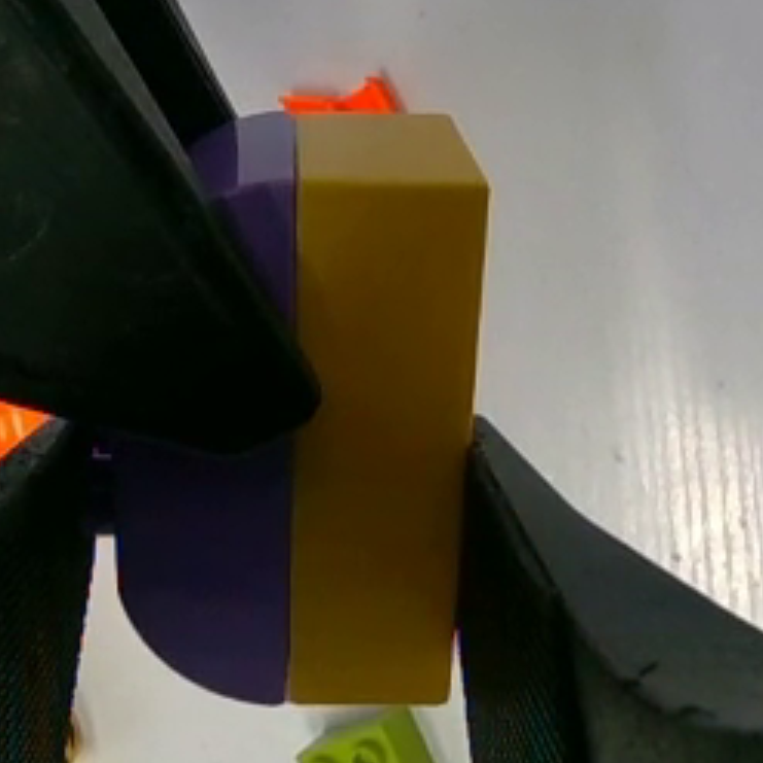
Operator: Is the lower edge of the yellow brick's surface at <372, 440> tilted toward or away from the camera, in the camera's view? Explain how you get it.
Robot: Normal (right, down, forward): (0.06, 0.39, -0.92)
Result: away from the camera
